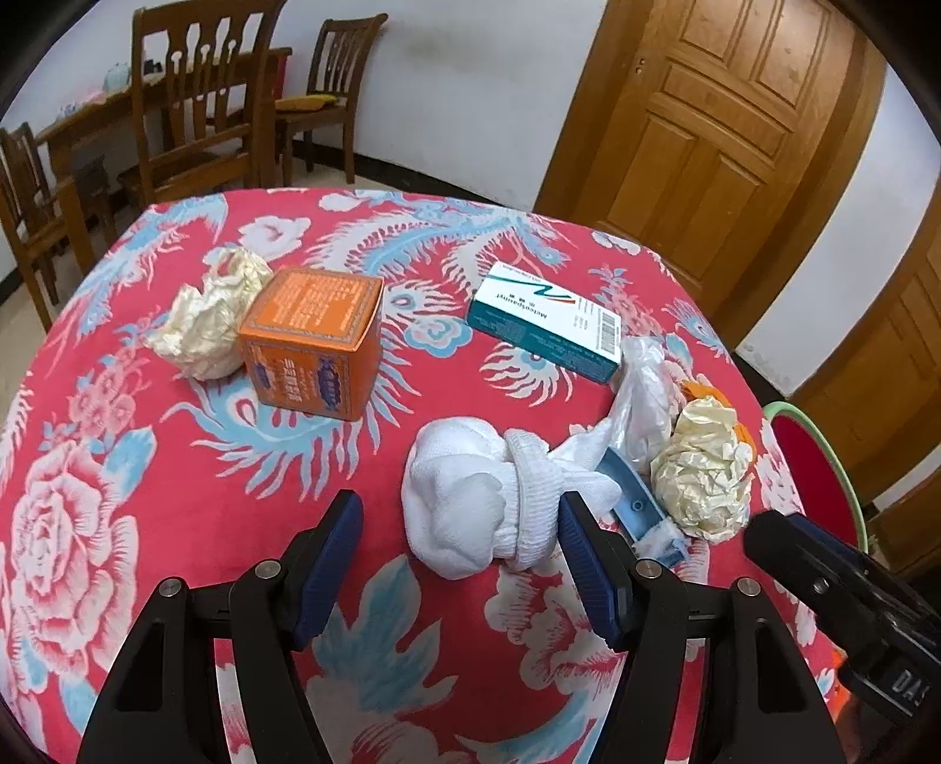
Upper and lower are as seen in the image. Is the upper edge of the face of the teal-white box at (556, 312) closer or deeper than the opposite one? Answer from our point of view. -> deeper
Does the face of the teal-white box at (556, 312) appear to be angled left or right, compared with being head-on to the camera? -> right
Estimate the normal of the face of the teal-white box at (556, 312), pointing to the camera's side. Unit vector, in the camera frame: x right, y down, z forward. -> x=0.23, y=-0.61, z=-0.76
